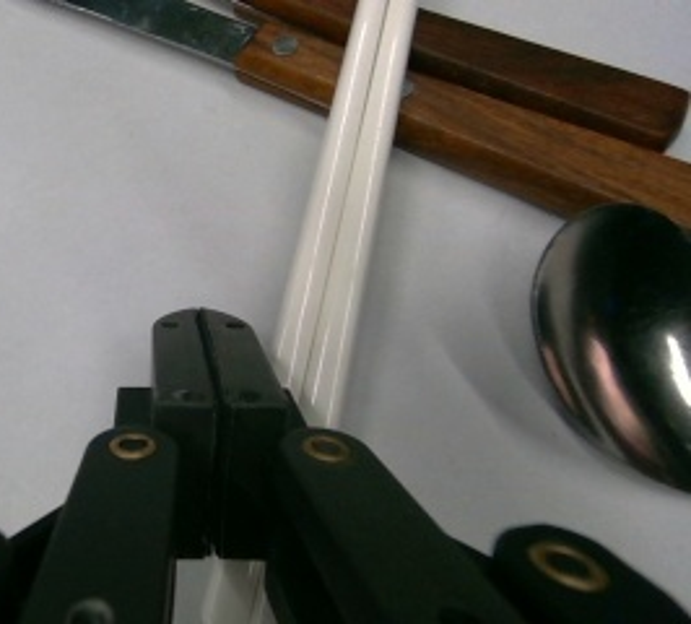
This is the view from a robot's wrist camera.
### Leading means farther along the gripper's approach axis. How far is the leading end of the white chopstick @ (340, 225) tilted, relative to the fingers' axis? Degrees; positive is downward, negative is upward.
-63

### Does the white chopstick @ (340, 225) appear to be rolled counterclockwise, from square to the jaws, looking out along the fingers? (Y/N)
N

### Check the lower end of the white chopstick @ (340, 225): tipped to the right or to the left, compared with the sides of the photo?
Left.

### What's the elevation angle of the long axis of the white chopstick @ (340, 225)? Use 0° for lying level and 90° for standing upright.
10°.

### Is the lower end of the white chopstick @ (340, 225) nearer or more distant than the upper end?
Nearer.

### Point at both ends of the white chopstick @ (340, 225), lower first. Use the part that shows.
(298, 420) and (388, 0)

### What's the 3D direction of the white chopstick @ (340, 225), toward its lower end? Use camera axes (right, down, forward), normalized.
x=-0.19, y=0.95, z=-0.24

